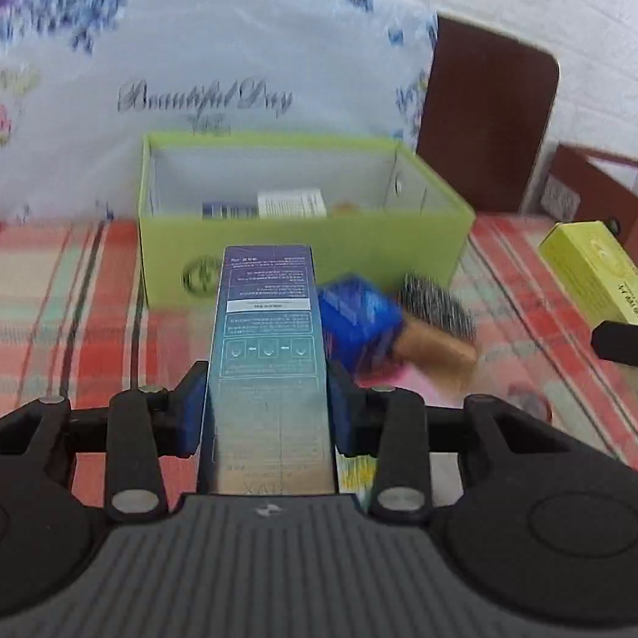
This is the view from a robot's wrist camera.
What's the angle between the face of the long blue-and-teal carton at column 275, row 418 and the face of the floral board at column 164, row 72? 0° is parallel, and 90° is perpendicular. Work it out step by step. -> Normal (right, down, forward): [0.03, -0.65, -0.76]
Other normal: [0.29, 0.67, -0.69]
Result: 84 degrees
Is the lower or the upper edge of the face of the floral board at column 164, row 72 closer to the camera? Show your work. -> Normal (right, down, forward): [0.29, 0.67, -0.69]
Result: the upper edge
